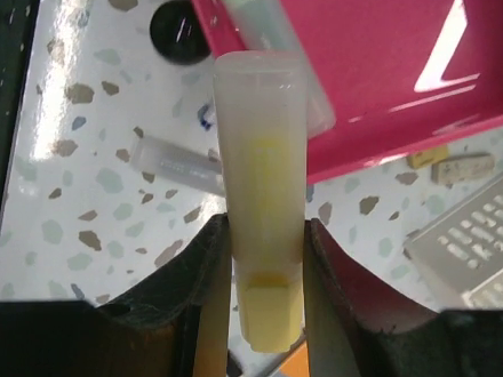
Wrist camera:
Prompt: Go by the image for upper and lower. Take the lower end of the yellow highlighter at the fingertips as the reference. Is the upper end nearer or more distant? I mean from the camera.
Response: Nearer

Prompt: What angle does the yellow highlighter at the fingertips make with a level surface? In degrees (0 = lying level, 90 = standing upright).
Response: 13 deg

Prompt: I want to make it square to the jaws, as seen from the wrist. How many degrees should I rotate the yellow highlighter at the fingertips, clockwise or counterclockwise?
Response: Turn it 2 deg CW

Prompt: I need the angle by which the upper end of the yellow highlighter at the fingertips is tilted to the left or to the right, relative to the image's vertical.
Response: 2 deg left

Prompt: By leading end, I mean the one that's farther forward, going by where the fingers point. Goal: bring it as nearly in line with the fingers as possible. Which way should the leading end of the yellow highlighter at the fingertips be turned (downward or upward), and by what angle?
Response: Turn it 70 deg down

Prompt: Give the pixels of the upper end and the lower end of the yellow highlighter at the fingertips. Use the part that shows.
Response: (260, 51) and (272, 352)

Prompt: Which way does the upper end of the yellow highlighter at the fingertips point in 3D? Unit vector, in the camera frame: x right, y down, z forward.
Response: (-0.05, -0.84, -0.54)

